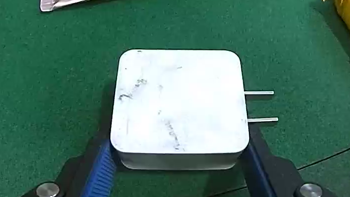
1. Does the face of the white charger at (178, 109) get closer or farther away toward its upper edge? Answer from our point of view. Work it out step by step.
Normal (right, down, forward): [0.00, -0.47, -0.88]
Result: farther away
